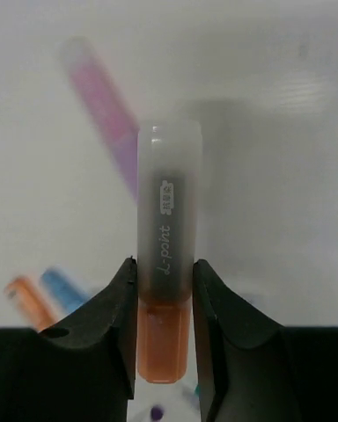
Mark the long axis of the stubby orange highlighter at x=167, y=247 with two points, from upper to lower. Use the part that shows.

x=174, y=120 and x=159, y=383

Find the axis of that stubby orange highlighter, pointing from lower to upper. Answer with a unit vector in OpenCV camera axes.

[0.06, -0.97, -0.25]

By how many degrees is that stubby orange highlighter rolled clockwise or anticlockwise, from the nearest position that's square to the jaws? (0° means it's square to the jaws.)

4 degrees clockwise.

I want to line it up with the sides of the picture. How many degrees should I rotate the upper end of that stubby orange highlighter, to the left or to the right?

Turn it 3 degrees to the left.

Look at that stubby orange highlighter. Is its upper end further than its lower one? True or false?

False.

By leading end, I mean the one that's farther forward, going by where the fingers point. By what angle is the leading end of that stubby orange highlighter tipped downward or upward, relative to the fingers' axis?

56 degrees upward.

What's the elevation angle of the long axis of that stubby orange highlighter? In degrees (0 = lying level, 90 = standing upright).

6 degrees.

